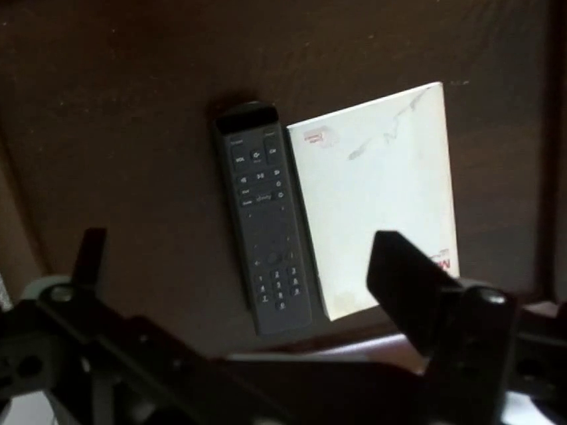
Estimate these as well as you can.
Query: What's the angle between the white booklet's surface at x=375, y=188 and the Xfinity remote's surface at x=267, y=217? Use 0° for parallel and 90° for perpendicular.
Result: 1°
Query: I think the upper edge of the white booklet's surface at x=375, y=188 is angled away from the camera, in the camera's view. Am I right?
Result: no
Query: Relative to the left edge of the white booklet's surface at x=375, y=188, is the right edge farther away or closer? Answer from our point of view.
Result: farther away
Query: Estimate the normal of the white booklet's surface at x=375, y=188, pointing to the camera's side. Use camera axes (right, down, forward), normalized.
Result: (0.29, 0.36, -0.89)
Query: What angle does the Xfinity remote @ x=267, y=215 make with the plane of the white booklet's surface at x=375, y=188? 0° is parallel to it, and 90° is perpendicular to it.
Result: 0°
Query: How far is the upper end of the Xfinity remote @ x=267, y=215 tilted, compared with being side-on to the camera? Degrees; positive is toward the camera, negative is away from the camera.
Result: 25
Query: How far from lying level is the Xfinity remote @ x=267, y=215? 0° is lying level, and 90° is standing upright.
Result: 2°
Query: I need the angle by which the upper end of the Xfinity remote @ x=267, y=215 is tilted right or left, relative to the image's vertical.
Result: 10° left
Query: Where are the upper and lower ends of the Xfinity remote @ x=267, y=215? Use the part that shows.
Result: x=247, y=103 and x=287, y=332
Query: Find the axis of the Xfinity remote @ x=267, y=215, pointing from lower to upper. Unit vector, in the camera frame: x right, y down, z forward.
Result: (-0.14, -0.90, -0.41)
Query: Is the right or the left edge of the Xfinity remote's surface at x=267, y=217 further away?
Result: right
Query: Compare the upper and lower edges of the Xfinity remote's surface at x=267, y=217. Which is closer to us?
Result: upper
